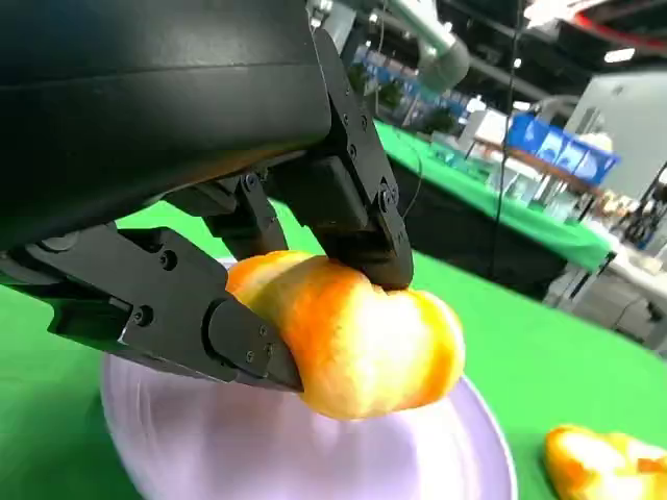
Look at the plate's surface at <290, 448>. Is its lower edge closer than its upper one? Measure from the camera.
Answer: Yes.
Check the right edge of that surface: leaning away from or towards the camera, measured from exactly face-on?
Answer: Away from the camera.
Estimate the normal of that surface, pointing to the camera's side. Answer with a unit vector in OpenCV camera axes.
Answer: (0.39, -0.85, -0.36)
